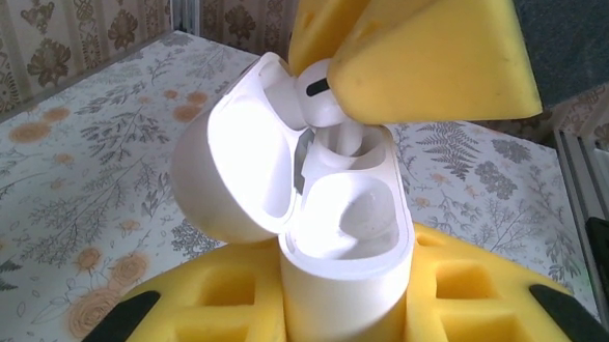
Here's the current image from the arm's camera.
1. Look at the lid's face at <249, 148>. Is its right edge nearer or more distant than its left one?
more distant
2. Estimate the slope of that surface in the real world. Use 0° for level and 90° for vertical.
40°
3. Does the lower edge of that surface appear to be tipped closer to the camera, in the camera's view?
yes
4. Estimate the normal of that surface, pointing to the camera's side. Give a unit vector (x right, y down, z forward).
[0.73, -0.43, -0.53]
